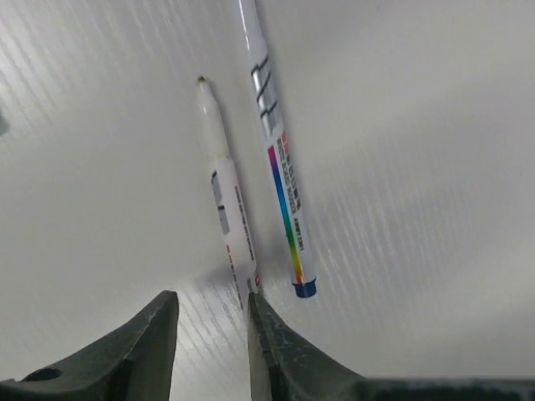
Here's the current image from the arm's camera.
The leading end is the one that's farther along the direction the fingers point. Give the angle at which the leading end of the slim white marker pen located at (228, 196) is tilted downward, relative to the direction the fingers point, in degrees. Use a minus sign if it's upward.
-54
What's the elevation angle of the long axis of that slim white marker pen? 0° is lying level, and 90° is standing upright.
6 degrees
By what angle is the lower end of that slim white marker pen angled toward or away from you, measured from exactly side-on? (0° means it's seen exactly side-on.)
away from me by 7 degrees
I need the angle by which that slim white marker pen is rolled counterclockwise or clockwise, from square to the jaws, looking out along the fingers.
counterclockwise by 15 degrees
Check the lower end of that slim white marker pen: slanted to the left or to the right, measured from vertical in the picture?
to the right
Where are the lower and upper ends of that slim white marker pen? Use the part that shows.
(253, 308) and (201, 76)
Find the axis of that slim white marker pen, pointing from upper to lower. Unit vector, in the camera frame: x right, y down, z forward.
(0.20, 0.97, 0.14)
